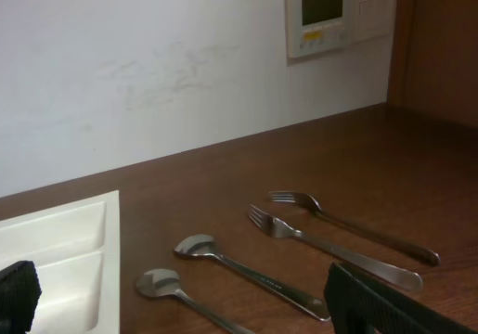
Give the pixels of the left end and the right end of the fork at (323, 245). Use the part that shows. (247, 215) and (422, 285)
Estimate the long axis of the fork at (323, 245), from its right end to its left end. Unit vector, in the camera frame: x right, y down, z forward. [-0.79, -0.22, 0.57]
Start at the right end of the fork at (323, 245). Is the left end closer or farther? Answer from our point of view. Farther
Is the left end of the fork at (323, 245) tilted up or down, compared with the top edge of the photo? Up
